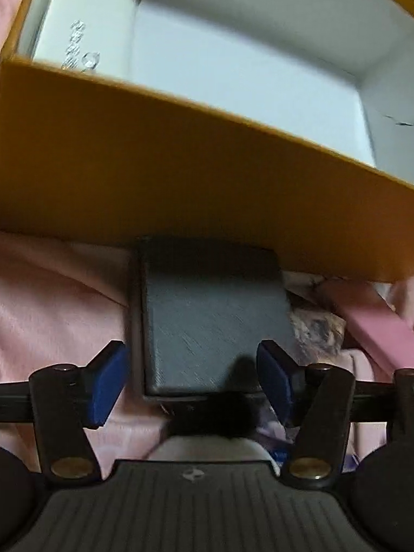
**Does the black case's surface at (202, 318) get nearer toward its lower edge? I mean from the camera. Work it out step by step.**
Normal (right, down, forward): [0.40, -0.39, -0.83]
Result: Yes.

